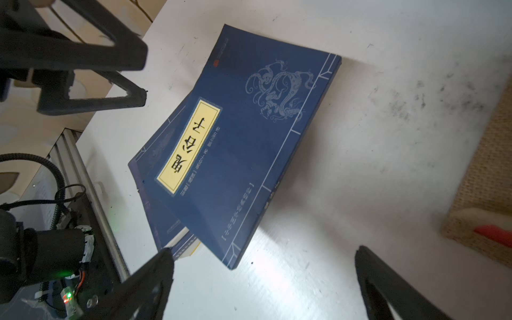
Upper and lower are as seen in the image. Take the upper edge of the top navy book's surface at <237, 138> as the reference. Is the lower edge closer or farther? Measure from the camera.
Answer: closer
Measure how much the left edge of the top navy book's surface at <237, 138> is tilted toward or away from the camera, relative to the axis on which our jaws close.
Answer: away by 21 degrees
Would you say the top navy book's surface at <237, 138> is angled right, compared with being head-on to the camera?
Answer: nope
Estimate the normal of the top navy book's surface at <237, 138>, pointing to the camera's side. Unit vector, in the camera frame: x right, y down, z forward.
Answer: x=-0.38, y=-0.22, z=-0.90
